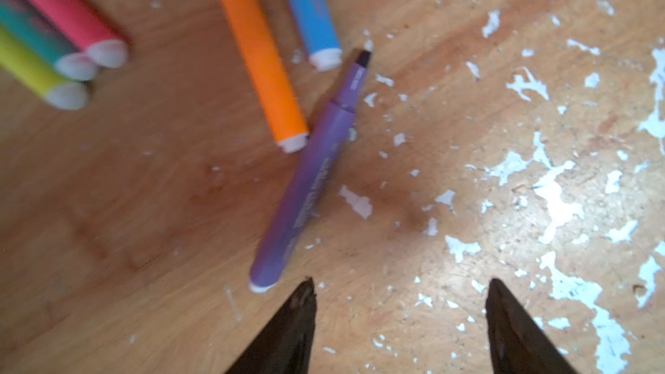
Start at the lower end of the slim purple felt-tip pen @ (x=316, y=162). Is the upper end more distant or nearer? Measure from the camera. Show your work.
Ends: upper (x=368, y=51); lower (x=255, y=292)
Axis, lower to upper (right, down, forward): [0.42, -0.84, -0.35]
Result: nearer
